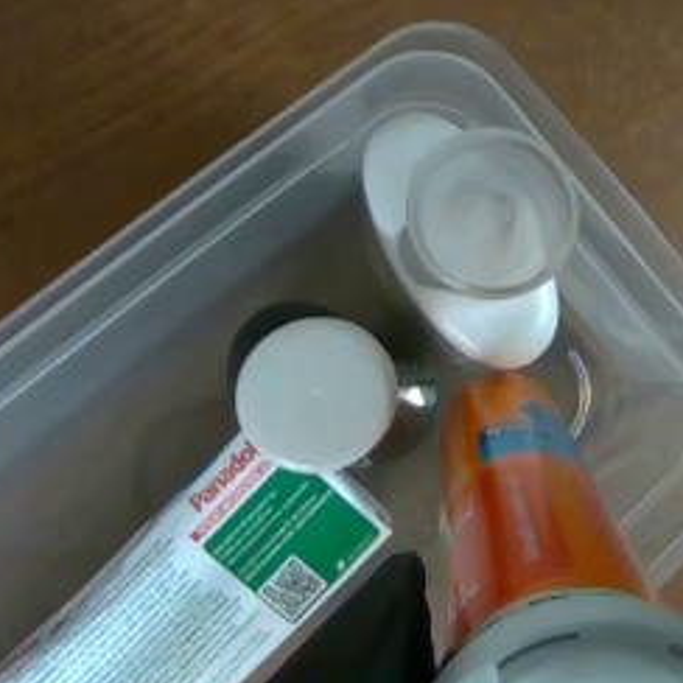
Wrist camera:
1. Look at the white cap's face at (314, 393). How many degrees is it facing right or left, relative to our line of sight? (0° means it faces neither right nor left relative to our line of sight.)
7° left
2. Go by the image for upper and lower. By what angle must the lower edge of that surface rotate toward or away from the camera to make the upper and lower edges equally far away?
Turn it 1° away from the camera
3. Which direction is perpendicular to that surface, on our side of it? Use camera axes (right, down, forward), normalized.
(-0.10, -0.07, -0.99)
